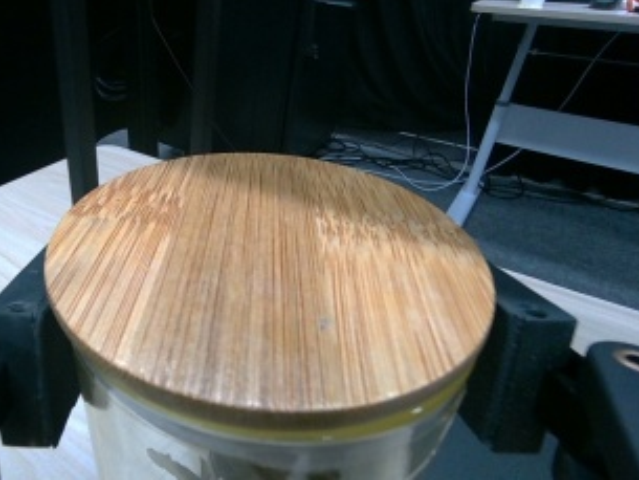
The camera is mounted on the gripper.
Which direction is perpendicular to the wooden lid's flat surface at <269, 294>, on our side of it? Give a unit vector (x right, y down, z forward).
(0.16, -0.83, -0.54)
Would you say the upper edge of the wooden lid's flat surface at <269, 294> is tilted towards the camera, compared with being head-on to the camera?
No
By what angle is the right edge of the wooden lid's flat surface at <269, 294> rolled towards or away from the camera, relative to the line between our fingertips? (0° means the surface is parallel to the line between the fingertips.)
Away by 1 degree
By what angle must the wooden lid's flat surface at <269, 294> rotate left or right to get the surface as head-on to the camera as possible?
Turn it left by 9 degrees
